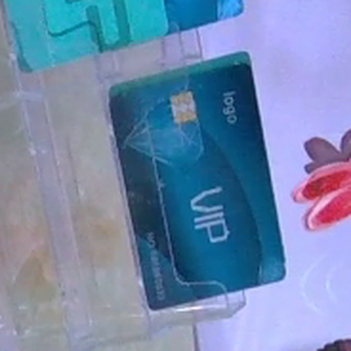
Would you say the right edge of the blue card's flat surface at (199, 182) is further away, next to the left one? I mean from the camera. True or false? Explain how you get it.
Normal (right, down, forward): [0.35, -0.07, -0.93]
Result: True
